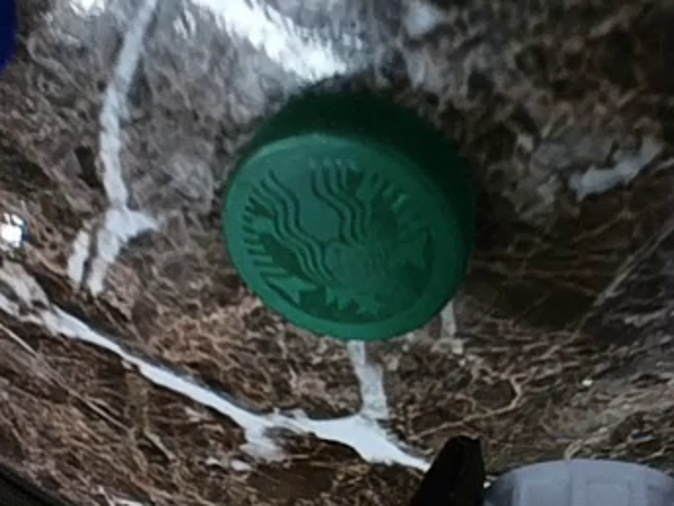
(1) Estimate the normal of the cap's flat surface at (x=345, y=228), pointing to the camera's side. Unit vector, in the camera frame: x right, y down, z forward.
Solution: (-0.26, 0.52, -0.81)
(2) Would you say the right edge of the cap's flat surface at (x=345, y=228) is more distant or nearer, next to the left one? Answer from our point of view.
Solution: nearer
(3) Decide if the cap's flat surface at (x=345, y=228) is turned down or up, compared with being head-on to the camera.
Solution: down
